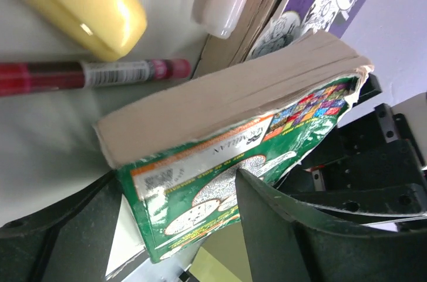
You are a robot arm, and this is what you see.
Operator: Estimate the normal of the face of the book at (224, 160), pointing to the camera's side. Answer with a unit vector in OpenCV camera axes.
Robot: x=0.48, y=0.73, z=-0.49
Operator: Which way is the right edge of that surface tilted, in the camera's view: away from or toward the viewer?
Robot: away
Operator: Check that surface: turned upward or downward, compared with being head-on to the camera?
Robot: down
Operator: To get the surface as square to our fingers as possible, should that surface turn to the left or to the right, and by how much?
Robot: turn it left by 24°
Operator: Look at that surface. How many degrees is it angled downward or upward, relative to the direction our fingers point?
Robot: down by 3°
